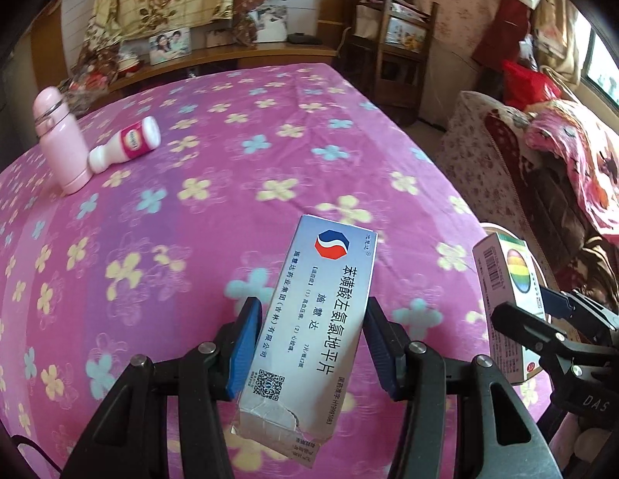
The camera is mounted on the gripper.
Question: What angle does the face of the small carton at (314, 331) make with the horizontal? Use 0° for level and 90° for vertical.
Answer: 4 degrees

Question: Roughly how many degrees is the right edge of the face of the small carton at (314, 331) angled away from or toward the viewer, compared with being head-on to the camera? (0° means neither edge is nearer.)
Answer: away from the viewer by 5 degrees

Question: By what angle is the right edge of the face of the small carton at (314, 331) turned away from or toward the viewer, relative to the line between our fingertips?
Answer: away from the viewer by 3 degrees

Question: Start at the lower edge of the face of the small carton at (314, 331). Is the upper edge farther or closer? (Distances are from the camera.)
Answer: farther

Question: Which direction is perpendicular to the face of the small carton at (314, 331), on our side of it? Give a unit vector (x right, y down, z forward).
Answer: (0.07, -0.52, -0.85)

